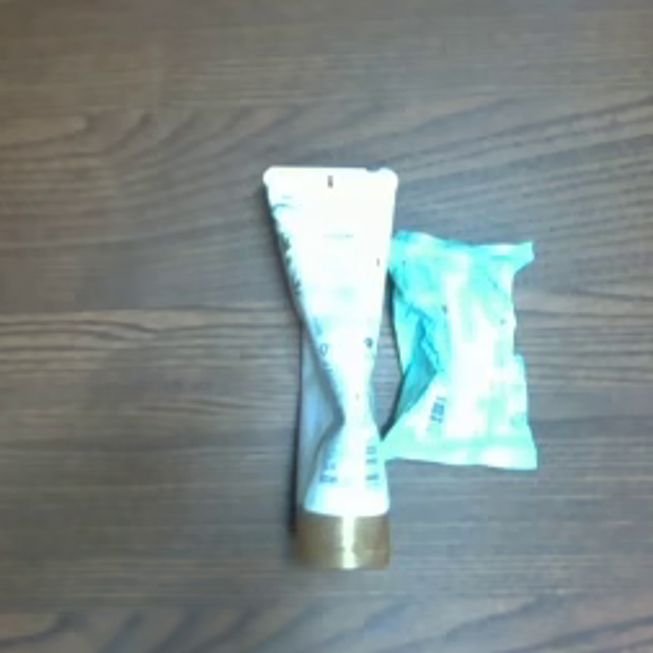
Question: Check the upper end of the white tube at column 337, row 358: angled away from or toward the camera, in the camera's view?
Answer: Away from the camera.

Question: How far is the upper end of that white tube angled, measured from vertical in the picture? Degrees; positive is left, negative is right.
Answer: 2

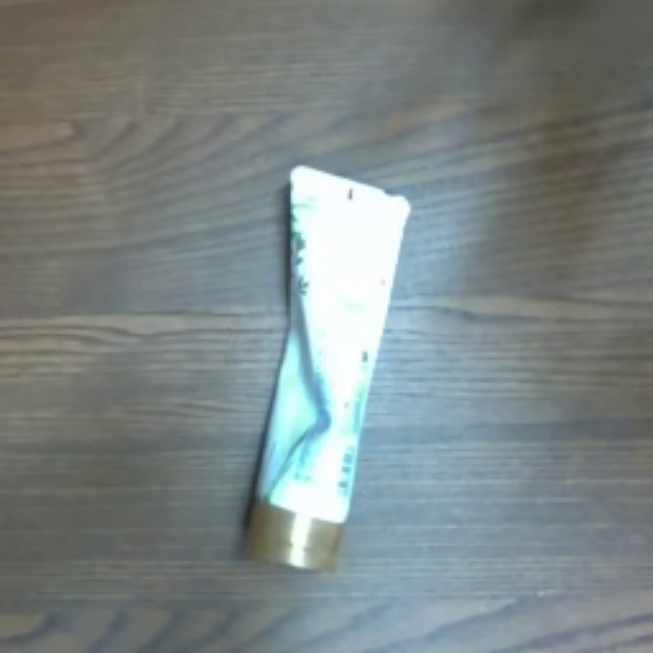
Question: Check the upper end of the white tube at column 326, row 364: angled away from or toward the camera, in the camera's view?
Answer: Away from the camera.

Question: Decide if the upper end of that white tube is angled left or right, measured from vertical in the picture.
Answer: Right.

